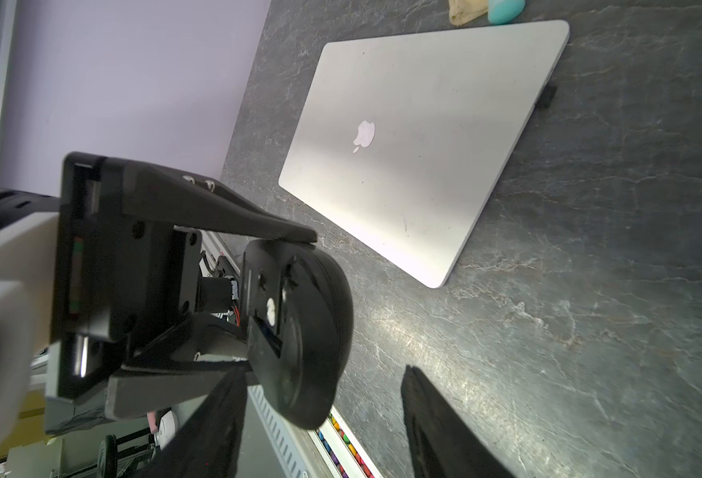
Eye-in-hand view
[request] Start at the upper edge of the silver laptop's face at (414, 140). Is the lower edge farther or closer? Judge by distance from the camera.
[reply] Closer.
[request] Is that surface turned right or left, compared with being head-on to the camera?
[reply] Left.
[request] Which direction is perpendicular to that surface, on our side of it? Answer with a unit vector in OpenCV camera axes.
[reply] [-0.64, -0.14, -0.75]
